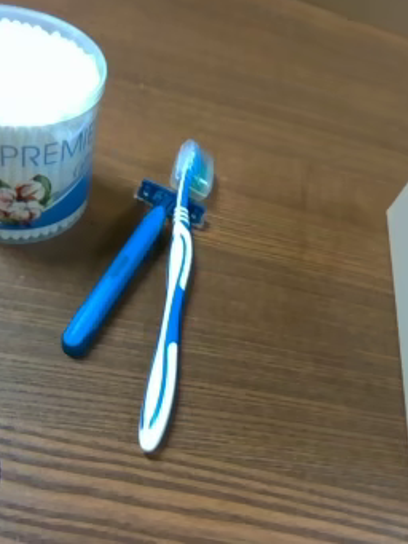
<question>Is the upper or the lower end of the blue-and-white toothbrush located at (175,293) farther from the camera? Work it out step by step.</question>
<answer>Ends: upper (197,141); lower (151,453)
Axis, lower to upper (right, down, forward): x=0.09, y=-0.81, z=0.58
Result: the upper end</answer>
